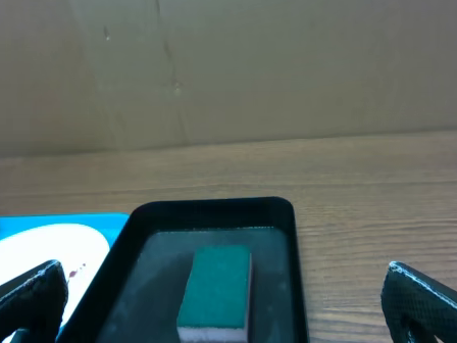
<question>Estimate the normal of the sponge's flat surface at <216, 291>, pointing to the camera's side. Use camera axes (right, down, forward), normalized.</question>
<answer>x=-0.13, y=-0.87, z=-0.47</answer>
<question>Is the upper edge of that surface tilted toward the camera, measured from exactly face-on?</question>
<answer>no</answer>
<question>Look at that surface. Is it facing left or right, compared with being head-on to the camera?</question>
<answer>left</answer>
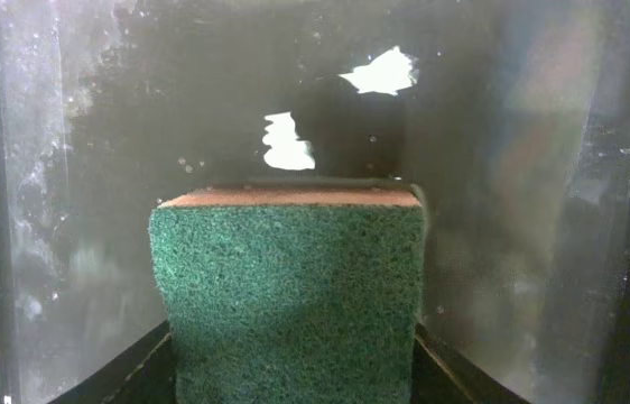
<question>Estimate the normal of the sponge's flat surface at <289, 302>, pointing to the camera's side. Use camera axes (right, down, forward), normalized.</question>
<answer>x=-0.03, y=0.19, z=-0.98</answer>
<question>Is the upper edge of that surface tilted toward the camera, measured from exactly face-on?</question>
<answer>yes</answer>
